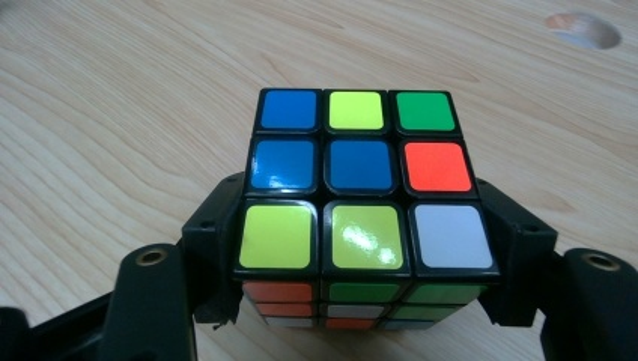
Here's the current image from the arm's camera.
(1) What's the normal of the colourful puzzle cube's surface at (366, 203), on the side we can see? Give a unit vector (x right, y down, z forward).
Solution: [-0.01, -0.53, -0.85]
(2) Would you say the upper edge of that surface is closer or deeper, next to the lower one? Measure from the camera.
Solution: Deeper.
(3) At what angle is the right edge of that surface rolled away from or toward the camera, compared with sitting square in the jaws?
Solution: 1 degree toward.
